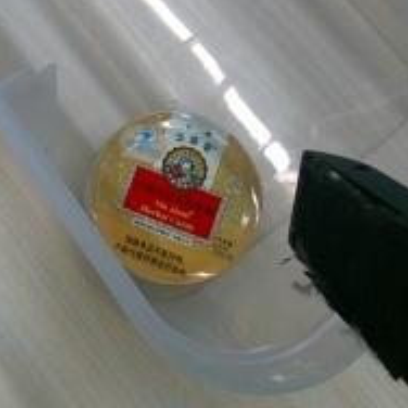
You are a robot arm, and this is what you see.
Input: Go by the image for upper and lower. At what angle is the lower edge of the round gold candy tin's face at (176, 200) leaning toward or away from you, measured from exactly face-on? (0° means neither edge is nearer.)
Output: Toward by 3 degrees.
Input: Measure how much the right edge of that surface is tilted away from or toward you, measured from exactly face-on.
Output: Away by 12 degrees.
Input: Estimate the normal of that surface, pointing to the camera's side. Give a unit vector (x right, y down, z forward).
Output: x=0.27, y=-0.05, z=-0.96
